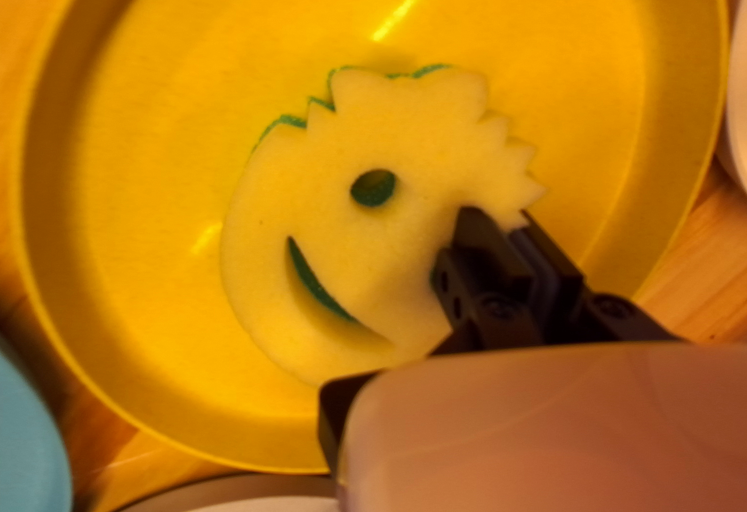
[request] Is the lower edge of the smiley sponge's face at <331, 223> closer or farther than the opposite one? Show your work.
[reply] Normal (right, down, forward): x=0.14, y=0.34, z=-0.93
Result: Farther
